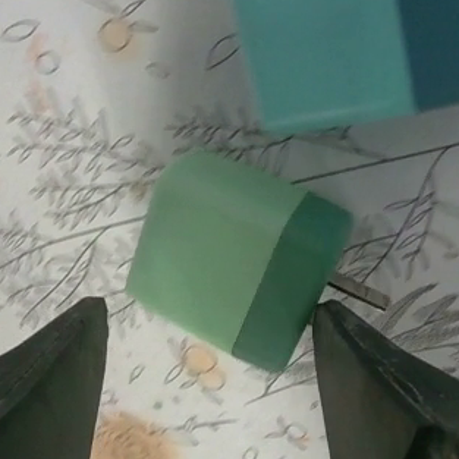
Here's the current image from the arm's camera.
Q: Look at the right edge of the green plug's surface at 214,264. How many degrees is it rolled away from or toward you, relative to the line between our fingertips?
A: 21 degrees toward me.
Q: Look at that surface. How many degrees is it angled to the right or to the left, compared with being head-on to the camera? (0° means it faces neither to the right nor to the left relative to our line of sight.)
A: 22 degrees to the left.
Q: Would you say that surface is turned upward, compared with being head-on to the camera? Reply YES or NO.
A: NO
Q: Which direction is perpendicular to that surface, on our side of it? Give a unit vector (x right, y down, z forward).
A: (-0.34, 0.18, -0.92)
